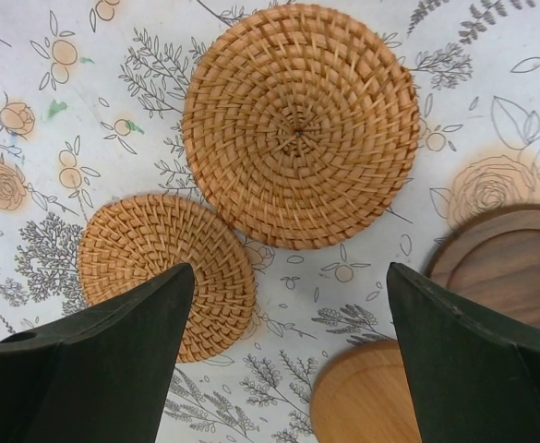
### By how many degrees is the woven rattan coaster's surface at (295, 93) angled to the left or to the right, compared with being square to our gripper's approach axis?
10° left.

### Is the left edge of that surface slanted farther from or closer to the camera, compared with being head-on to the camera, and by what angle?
8° farther.

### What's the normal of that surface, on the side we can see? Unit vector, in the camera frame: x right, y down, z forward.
x=-0.21, y=0.25, z=-0.95

